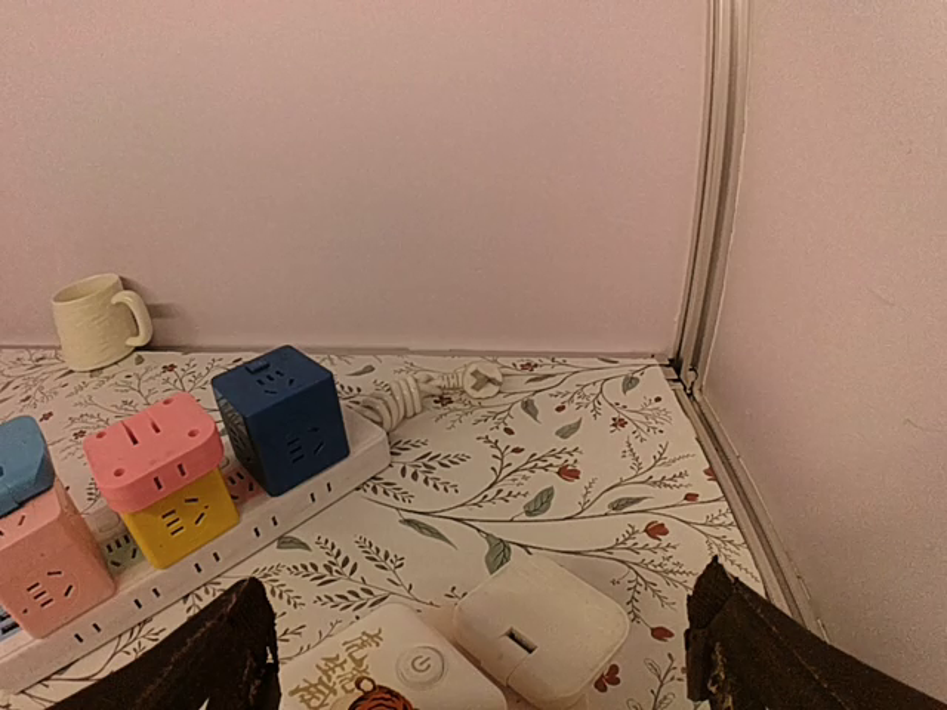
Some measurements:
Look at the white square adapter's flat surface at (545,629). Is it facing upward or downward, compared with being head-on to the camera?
Upward
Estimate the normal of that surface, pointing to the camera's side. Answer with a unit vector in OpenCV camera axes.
[-0.04, -0.87, -0.49]
